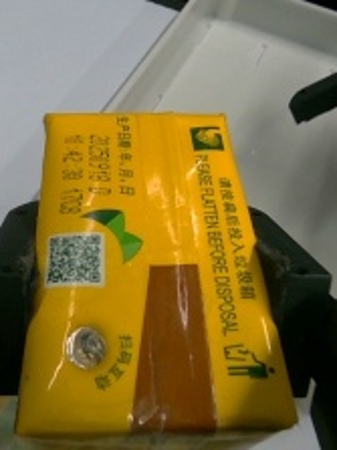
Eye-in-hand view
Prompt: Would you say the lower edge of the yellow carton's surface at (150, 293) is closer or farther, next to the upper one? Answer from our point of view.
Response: closer

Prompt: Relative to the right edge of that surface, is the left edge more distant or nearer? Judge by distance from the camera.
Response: nearer

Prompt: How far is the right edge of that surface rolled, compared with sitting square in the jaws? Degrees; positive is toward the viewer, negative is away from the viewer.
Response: -3

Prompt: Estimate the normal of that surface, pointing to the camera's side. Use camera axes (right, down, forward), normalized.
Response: (0.20, -0.51, -0.83)

